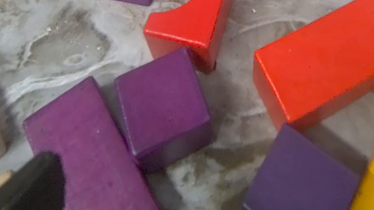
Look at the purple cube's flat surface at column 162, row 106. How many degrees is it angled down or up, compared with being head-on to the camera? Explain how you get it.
Normal (right, down, forward): x=-0.14, y=-0.27, z=-0.95
Result: Up by 16°.
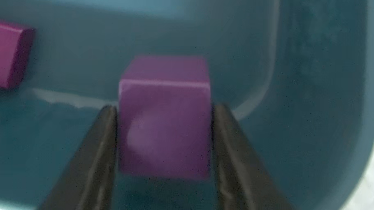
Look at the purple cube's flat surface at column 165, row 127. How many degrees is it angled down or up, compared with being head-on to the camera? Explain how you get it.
Normal (right, down, forward): x=-0.01, y=0.31, z=-0.95
Result: Down by 22°.
